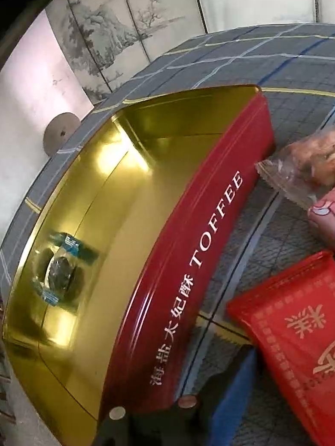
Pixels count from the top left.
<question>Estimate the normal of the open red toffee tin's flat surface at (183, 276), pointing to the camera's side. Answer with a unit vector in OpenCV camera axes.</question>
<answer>x=0.71, y=0.13, z=-0.69</answer>
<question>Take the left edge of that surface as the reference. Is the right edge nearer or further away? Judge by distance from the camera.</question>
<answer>Further away.</answer>
